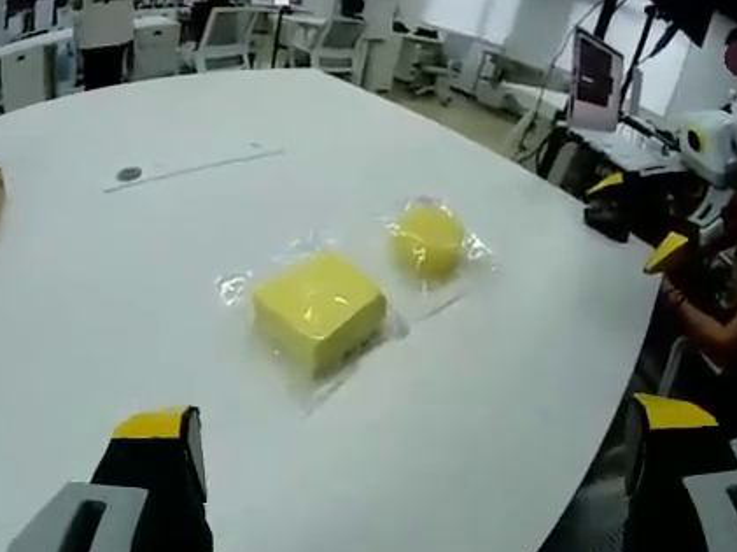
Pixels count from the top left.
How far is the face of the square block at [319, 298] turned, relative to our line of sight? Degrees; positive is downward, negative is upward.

-45

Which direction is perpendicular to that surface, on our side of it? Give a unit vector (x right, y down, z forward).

(0.17, -0.74, -0.65)

